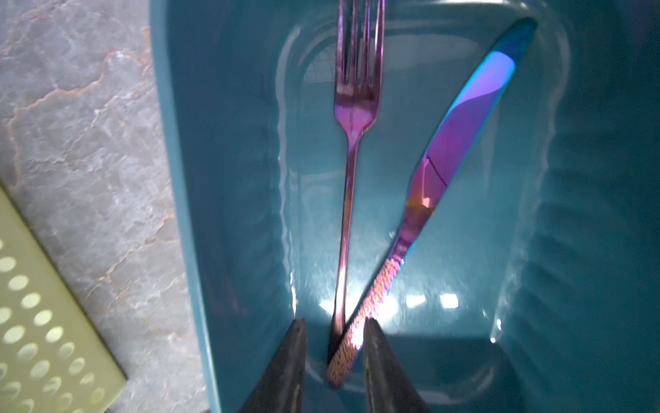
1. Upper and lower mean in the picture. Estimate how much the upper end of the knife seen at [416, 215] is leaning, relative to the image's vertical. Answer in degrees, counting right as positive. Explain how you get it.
Ends: upper [518, 15]; lower [330, 383]
Result: 27
